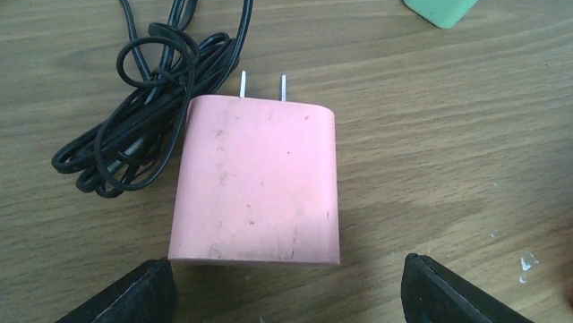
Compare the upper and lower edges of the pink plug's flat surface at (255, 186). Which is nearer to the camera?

lower

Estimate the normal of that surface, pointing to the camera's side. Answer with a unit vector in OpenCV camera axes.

x=0.18, y=-0.33, z=-0.93

